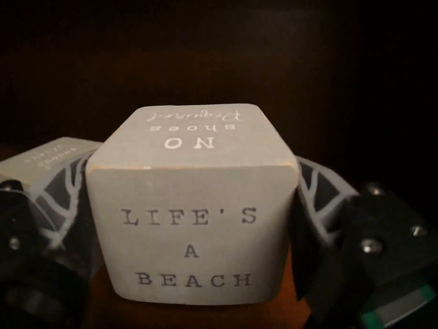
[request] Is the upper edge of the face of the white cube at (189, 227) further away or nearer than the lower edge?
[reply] nearer
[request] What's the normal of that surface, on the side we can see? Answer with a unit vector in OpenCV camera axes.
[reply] [0.09, 0.46, -0.89]
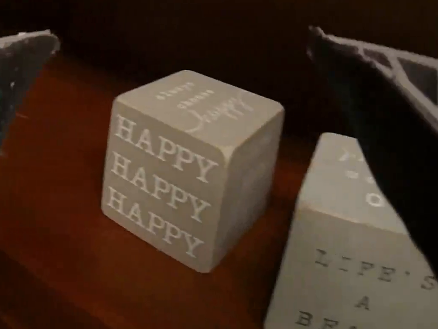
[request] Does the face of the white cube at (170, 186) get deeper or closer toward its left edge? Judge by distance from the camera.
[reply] deeper
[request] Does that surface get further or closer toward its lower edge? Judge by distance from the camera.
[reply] further
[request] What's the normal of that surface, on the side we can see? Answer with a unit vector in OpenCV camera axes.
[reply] [-0.49, 0.38, -0.78]
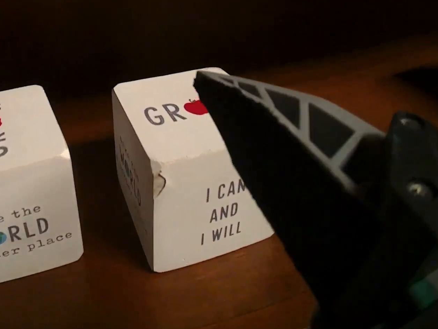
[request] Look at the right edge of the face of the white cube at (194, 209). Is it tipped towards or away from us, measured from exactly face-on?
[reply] away
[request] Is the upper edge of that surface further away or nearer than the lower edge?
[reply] nearer
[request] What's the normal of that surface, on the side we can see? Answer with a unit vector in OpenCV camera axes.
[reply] [0.47, 0.58, -0.66]
